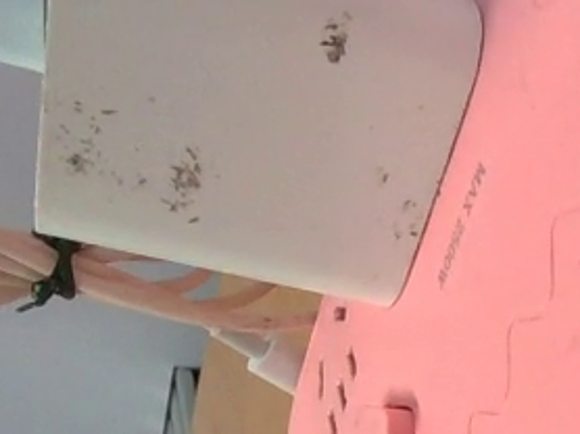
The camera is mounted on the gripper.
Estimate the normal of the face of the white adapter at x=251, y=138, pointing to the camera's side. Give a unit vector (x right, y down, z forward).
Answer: x=0.06, y=0.39, z=-0.92
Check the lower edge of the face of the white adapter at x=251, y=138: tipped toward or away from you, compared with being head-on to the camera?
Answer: Away from me.
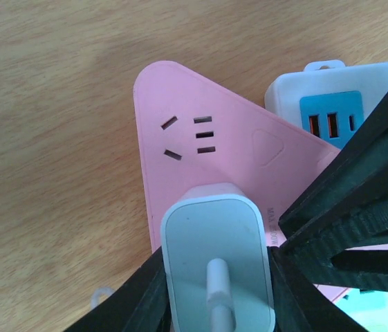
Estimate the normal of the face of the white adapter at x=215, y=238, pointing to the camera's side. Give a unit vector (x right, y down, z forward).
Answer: x=-0.06, y=0.00, z=-1.00
